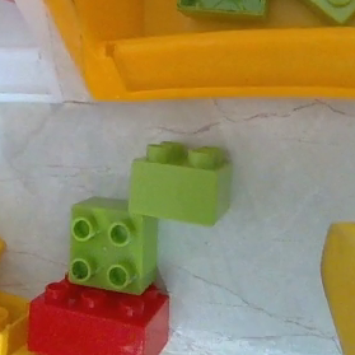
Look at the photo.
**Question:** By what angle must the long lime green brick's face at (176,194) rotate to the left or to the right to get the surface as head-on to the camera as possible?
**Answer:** Turn it 16 degrees right.

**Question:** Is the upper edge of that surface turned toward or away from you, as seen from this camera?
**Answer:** Toward.

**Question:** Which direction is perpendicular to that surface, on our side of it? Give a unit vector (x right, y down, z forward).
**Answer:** x=-0.27, y=0.12, z=-0.95

